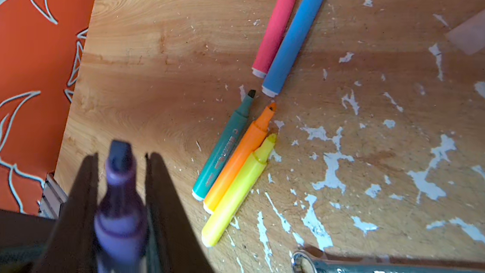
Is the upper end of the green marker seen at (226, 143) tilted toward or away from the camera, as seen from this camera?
Toward.
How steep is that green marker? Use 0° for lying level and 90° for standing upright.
1 degree.
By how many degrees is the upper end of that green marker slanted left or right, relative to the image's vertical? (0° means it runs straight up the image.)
28 degrees right.
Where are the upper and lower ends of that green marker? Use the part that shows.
(255, 90) and (196, 199)
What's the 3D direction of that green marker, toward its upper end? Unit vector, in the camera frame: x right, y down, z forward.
[0.51, -0.80, -0.31]
